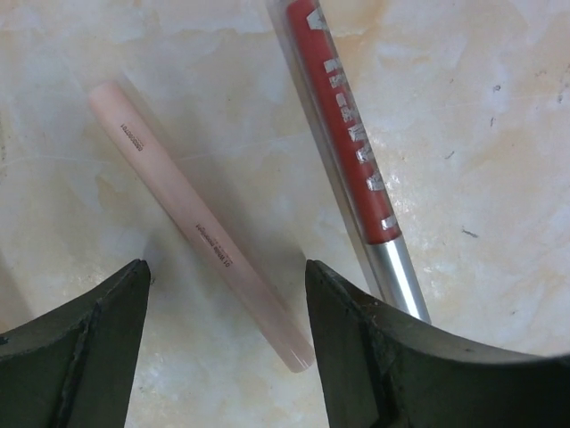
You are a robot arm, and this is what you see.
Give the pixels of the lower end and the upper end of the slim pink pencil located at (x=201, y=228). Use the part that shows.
(x=309, y=366) and (x=93, y=89)
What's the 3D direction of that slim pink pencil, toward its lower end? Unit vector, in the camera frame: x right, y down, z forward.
[0.57, 0.79, 0.24]
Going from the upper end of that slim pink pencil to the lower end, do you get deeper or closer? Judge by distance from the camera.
Deeper
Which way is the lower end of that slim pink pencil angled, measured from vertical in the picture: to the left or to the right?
To the right
